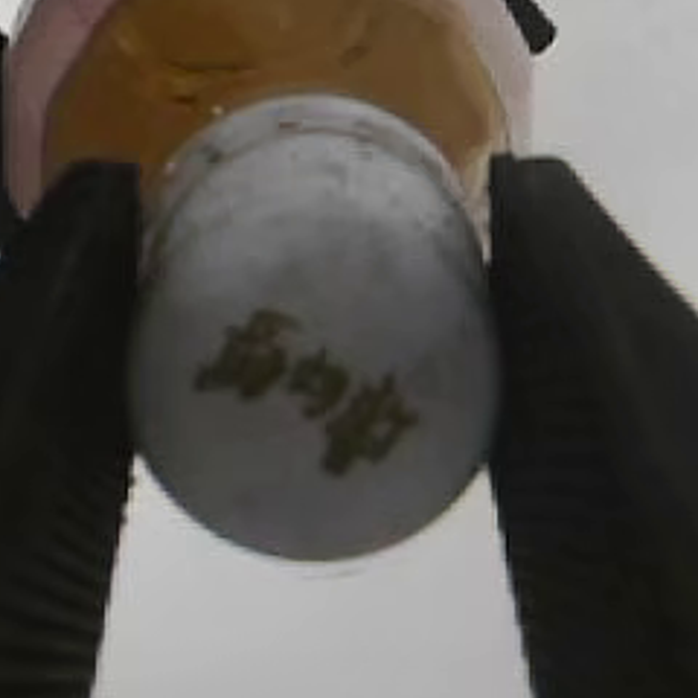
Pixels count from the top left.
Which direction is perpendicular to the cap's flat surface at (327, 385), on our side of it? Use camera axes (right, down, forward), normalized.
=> [0.06, 0.37, -0.93]
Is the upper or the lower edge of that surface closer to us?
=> The upper edge
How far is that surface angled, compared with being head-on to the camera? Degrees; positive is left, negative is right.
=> -3
